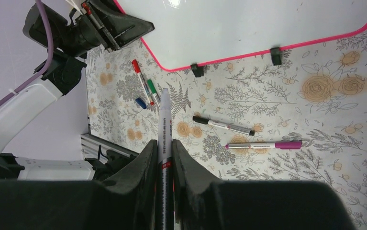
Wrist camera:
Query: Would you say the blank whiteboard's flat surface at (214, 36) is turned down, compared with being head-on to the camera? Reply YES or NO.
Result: YES
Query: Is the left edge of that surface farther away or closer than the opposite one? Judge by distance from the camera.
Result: farther away
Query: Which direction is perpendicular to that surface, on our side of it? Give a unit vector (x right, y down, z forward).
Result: [-0.30, 0.83, -0.48]
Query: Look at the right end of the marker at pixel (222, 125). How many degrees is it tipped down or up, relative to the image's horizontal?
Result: down by 13°
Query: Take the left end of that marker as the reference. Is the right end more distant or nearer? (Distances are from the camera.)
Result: nearer
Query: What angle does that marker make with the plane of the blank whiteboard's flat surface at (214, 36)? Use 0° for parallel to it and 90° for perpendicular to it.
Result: 10°
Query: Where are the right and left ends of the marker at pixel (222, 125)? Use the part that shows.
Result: (254, 133) and (192, 118)
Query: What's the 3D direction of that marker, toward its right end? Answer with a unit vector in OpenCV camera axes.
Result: [0.82, 0.19, -0.54]
